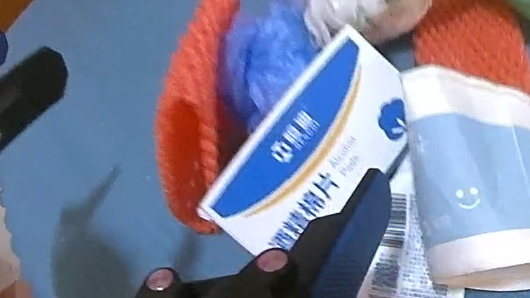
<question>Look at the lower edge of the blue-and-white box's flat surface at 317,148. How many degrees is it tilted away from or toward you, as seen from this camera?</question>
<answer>0°.</answer>
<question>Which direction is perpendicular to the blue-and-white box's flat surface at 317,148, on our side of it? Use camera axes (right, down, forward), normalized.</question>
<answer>x=-0.03, y=0.01, z=-1.00</answer>
